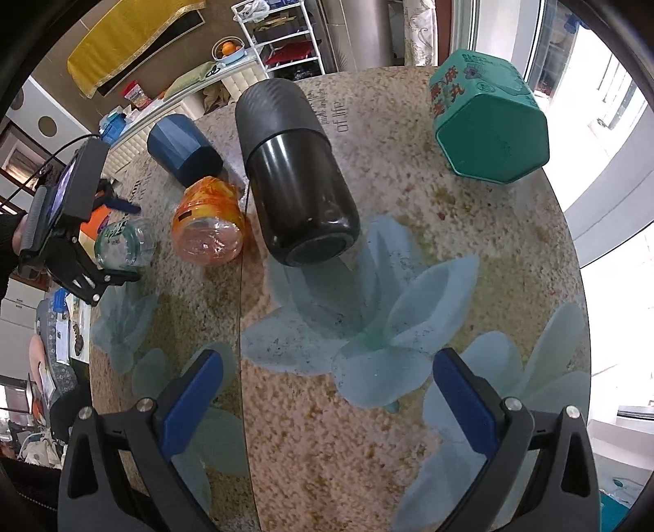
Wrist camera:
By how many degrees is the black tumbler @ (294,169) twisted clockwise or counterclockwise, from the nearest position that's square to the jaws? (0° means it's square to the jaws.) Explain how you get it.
Ends: upper (267,79); lower (321,261)
Axis, lower to upper (right, down, forward): [-0.28, -0.94, 0.20]
Fingers: [0.01, -0.21, 0.98]
Result: Counterclockwise by 18°
